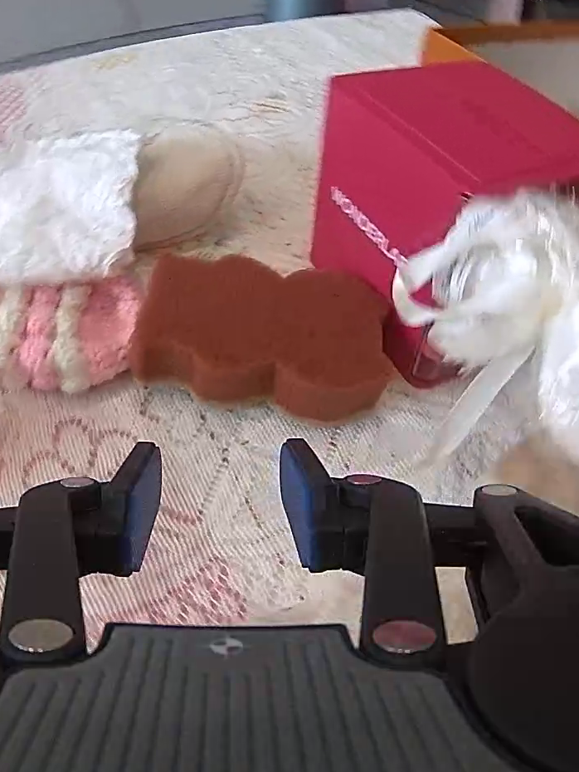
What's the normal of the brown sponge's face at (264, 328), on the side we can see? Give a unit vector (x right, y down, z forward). (0.18, -0.53, -0.83)
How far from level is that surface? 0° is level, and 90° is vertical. 7 degrees.
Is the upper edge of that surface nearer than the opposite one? No.
